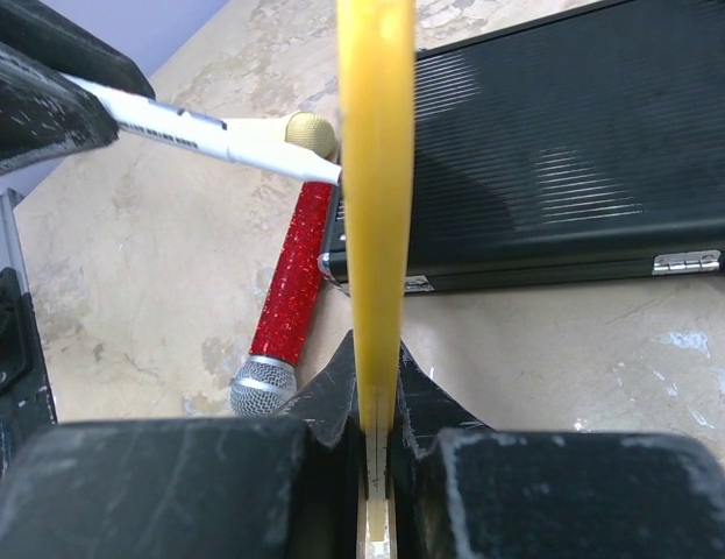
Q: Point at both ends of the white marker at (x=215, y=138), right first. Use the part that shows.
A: (x=340, y=177) and (x=60, y=90)
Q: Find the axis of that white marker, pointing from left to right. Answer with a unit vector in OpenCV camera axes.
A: (0.94, 0.31, -0.13)
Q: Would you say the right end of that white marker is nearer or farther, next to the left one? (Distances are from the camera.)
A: Nearer.
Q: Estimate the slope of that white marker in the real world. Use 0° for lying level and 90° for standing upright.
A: 26 deg.
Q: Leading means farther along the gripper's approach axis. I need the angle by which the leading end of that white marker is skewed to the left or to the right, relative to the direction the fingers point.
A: 73 deg left.
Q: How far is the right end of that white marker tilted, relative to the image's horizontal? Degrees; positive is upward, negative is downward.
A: -17
